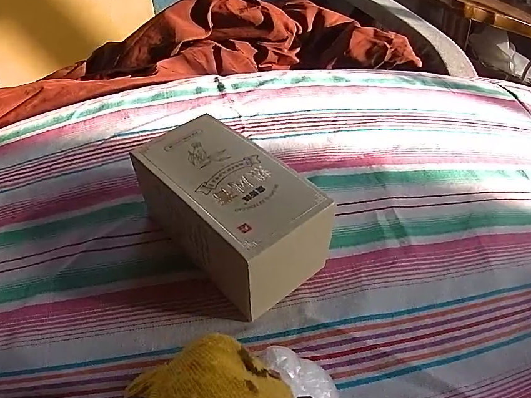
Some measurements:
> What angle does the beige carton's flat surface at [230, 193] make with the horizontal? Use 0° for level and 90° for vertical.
2°
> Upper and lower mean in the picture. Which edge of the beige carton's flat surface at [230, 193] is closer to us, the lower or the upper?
The lower edge
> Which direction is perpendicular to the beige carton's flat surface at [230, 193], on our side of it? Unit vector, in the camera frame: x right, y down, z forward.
x=-0.01, y=-0.69, z=-0.72
